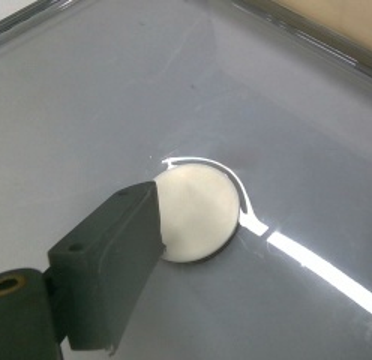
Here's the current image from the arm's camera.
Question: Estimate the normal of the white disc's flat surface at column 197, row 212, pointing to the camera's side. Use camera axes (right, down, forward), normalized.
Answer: (-0.24, -0.46, -0.86)

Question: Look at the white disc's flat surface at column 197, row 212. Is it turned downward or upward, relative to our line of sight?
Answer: upward

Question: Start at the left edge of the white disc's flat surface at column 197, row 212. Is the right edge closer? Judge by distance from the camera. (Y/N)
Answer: Y

